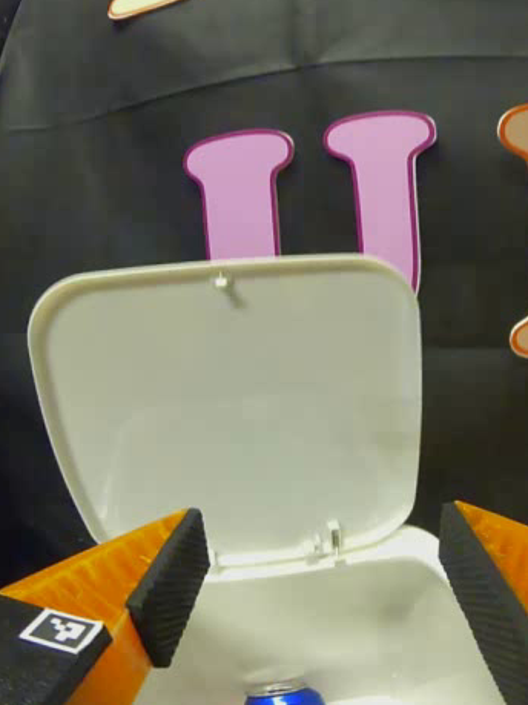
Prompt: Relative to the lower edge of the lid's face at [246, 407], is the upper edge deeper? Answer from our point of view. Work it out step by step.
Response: Normal (right, down, forward): (0.14, 0.31, -0.94)
Result: No.

